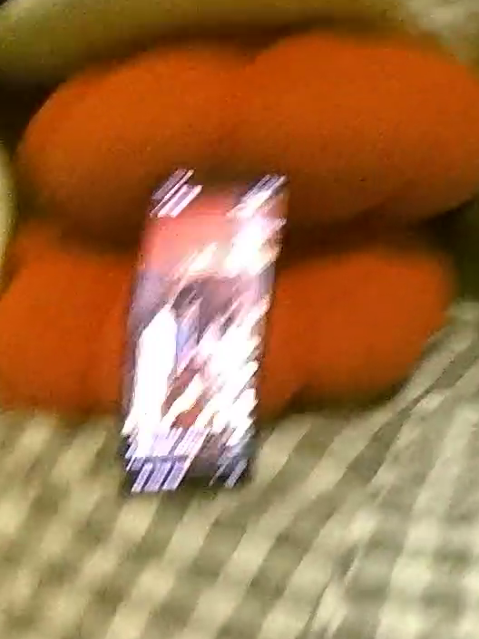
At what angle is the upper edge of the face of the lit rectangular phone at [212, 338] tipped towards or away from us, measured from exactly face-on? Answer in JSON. {"direction": "towards", "degrees": 1}
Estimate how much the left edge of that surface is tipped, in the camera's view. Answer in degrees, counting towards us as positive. 2
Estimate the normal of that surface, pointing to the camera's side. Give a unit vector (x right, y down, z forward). [0.08, 0.00, -1.00]
